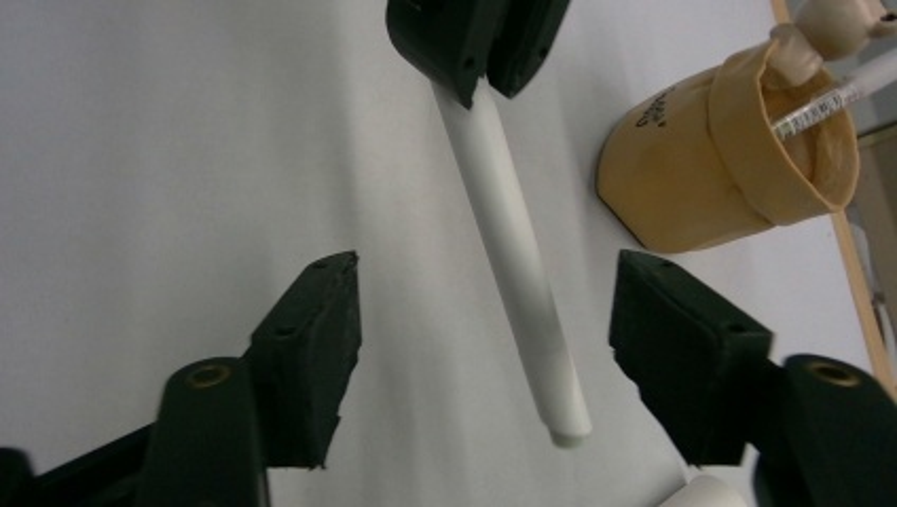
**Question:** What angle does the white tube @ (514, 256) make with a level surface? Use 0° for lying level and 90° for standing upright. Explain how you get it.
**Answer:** Ends: lower (571, 445); upper (459, 74)
Axis, upper to lower (right, down, forward): x=0.31, y=0.93, z=0.19
Up: x=0.49, y=-0.24, z=-0.84
Result: 13°

